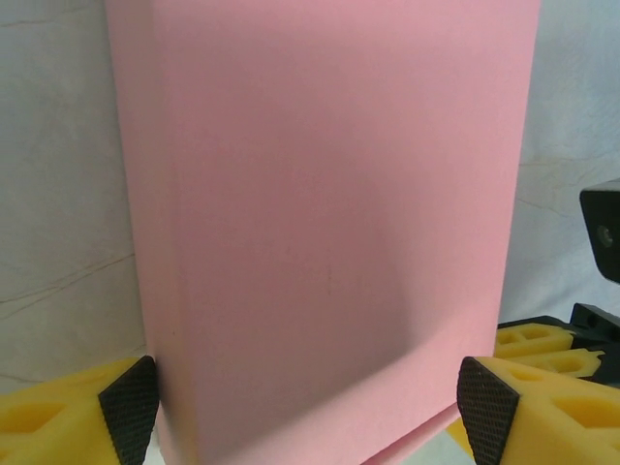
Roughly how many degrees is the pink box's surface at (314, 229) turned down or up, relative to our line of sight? 14° down
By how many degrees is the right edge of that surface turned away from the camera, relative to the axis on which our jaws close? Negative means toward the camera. 32
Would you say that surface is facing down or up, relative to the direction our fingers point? up
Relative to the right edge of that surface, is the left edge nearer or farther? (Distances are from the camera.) nearer
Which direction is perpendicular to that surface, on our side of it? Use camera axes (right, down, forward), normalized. (0.55, 0.21, -0.81)
